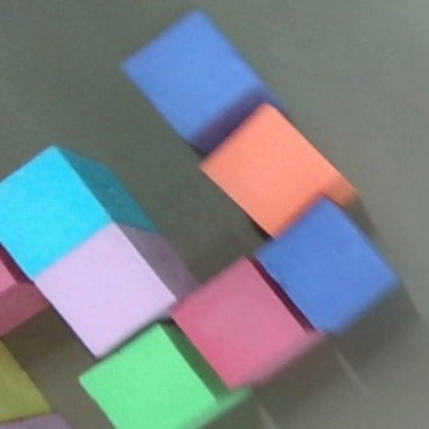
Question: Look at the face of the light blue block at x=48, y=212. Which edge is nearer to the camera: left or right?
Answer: Right

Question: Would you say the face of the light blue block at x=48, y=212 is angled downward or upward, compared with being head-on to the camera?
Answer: Up

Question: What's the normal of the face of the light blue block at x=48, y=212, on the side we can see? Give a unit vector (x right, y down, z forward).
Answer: [-0.39, -0.13, -0.91]

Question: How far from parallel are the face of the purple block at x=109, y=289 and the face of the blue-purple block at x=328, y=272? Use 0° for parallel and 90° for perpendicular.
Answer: 2 degrees

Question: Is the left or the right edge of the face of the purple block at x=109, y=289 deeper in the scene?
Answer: Left

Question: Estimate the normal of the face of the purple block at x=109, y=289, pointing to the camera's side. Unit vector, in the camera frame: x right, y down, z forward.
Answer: [-0.38, -0.18, -0.91]

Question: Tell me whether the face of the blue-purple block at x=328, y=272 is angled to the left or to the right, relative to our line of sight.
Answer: Left

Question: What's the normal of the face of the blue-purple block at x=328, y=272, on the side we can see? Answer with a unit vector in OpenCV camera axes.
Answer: [-0.40, -0.17, -0.90]

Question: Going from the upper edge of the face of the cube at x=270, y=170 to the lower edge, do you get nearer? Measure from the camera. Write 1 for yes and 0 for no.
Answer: 1

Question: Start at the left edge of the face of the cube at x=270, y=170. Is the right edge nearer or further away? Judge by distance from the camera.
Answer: Nearer

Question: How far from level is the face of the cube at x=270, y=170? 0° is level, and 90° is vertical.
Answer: 0 degrees

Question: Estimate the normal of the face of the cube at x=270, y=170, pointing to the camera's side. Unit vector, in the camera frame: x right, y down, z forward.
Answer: [-0.38, -0.15, -0.91]

